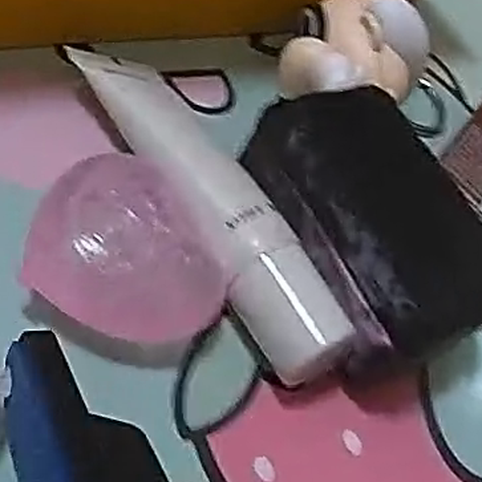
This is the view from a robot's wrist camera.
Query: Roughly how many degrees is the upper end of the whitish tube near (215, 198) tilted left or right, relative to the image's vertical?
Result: Left by 36 deg.
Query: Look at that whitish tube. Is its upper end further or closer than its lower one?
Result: Further.
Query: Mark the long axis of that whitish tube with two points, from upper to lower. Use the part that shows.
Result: (87, 34) and (333, 367)
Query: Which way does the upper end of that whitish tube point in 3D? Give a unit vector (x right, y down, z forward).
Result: x=-0.55, y=-0.73, z=0.40
